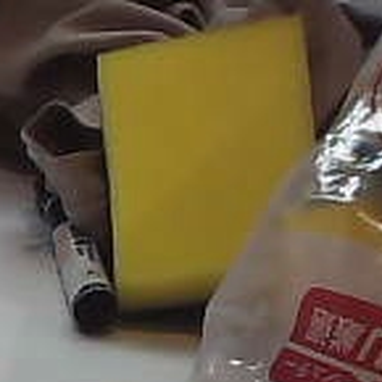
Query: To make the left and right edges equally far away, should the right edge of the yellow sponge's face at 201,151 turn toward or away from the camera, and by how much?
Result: turn it 3° away from the camera
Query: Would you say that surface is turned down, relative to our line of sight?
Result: no
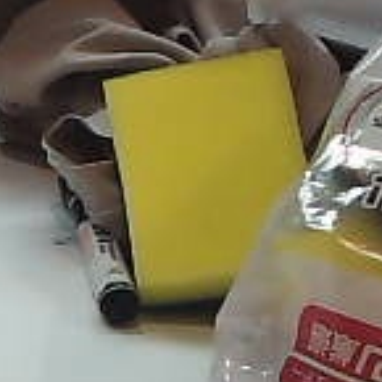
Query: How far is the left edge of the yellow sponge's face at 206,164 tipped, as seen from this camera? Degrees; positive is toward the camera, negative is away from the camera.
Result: -5
